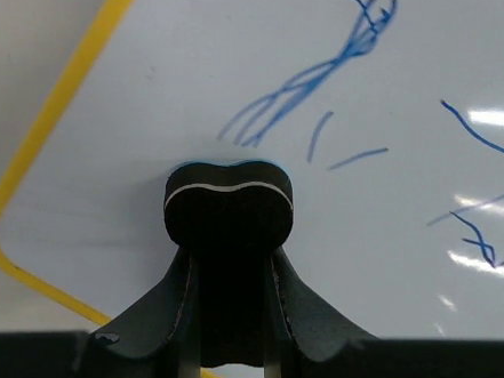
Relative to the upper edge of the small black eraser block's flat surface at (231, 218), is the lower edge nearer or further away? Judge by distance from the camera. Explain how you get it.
Normal (right, down, forward): (0.08, 0.39, -0.92)
Result: Further away.
